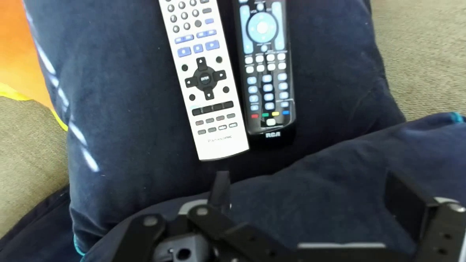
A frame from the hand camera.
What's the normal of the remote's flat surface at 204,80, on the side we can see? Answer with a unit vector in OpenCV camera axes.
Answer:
(-0.04, 0.14, -0.99)
